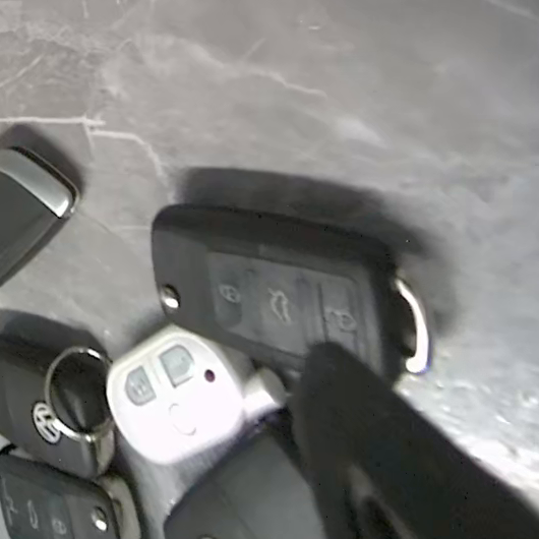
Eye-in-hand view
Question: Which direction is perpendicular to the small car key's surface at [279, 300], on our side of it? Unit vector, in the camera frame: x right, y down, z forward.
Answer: (-0.43, 0.46, -0.78)

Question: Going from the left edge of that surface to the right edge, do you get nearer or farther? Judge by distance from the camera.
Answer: Nearer.

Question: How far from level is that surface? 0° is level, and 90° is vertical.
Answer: 8°.

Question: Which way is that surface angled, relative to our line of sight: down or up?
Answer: Down.

